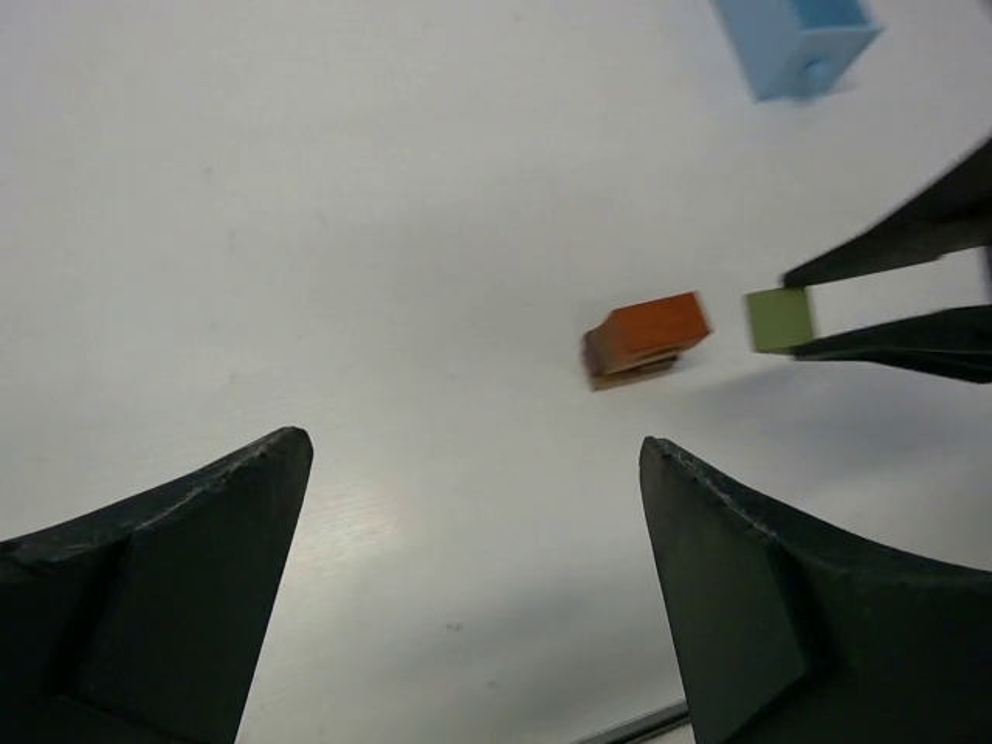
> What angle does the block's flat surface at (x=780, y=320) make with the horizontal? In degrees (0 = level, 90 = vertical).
33°
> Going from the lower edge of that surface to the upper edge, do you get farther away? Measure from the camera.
Yep
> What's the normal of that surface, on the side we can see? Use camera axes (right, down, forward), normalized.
(-0.40, -0.23, -0.89)
